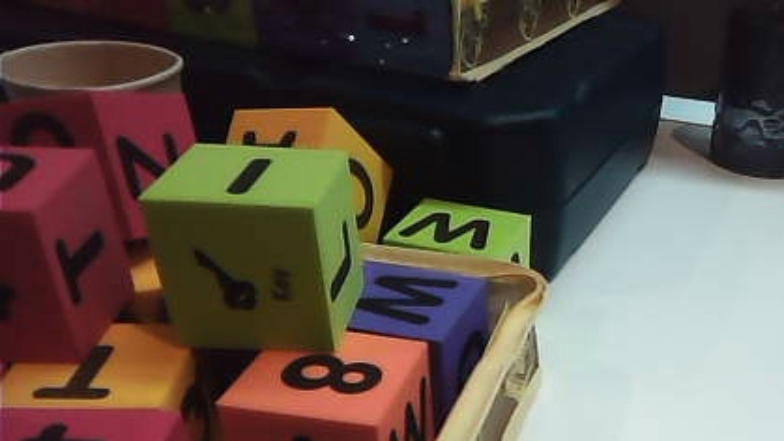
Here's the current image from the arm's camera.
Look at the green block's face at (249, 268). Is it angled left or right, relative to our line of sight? left
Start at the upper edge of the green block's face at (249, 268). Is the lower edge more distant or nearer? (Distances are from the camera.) more distant
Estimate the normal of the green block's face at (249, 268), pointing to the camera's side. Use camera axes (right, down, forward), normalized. [-0.22, 0.40, -0.89]
